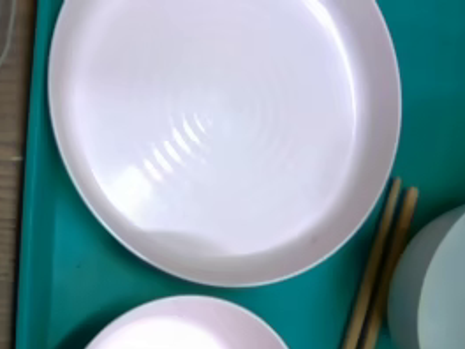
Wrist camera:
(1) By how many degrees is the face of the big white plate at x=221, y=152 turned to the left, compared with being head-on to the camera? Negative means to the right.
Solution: -23
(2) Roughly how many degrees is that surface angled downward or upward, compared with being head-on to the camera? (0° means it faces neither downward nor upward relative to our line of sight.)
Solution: up by 11 degrees
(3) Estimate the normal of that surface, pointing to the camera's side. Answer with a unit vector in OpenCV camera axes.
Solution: (0.41, -0.14, -0.90)
